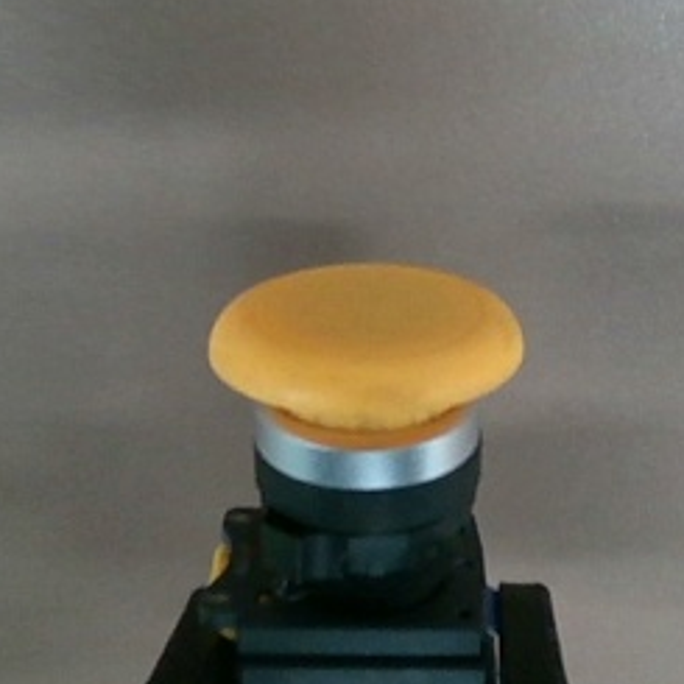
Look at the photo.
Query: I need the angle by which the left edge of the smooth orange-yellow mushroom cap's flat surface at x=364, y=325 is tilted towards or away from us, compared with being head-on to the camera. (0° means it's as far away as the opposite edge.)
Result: 2° away
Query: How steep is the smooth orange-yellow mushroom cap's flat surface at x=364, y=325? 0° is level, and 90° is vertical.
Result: 77°
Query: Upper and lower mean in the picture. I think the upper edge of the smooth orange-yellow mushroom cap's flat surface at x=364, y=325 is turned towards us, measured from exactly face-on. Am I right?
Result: no
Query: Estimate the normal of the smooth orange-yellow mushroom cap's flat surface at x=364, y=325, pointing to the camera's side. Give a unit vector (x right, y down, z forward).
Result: x=-0.03, y=-0.86, z=-0.51
